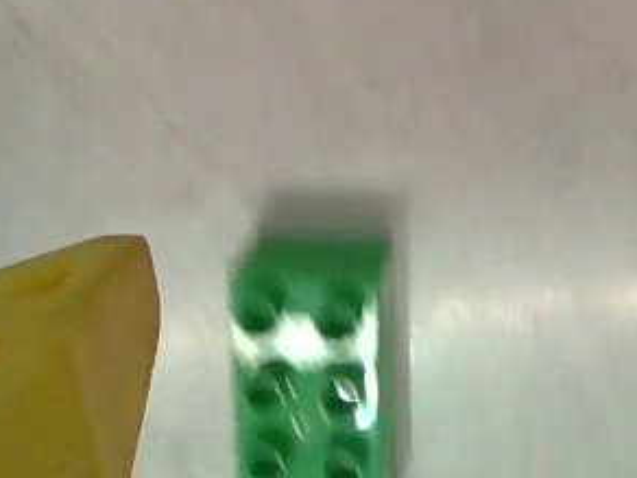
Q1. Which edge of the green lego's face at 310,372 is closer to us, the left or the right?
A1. right

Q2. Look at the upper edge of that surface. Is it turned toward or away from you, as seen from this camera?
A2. toward

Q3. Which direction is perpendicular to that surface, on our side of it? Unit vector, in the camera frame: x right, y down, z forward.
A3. x=-0.20, y=0.42, z=-0.89

